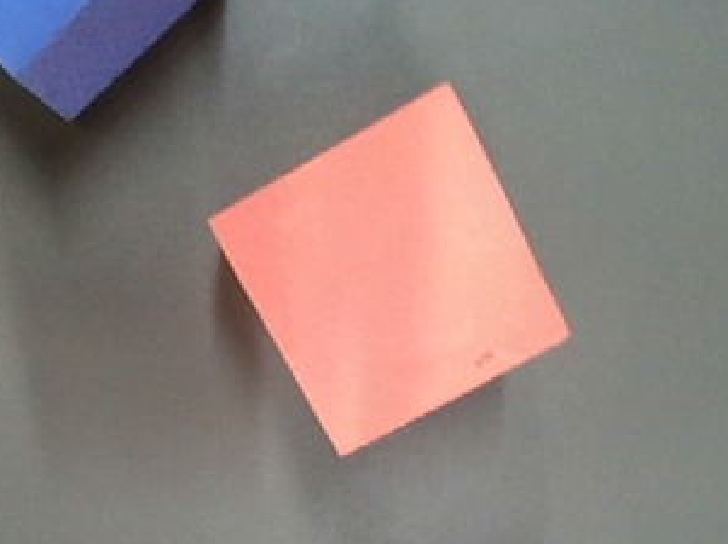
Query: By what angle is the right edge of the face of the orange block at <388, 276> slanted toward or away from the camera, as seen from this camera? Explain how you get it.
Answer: Normal (right, down, forward): [0.10, 0.03, -0.99]
Result: Away by 7 degrees
